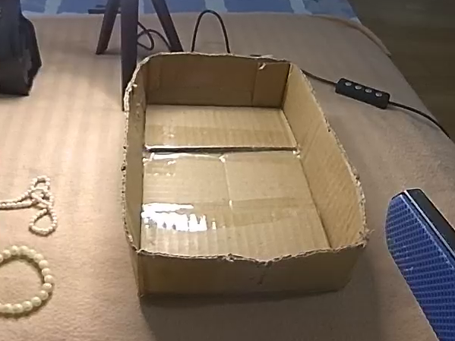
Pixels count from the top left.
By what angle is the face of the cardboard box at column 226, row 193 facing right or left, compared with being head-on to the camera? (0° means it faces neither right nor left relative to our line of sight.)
8 degrees right
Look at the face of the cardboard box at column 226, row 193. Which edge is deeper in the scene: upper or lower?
upper
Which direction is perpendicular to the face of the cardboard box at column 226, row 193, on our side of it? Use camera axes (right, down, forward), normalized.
[0.10, -0.73, -0.68]
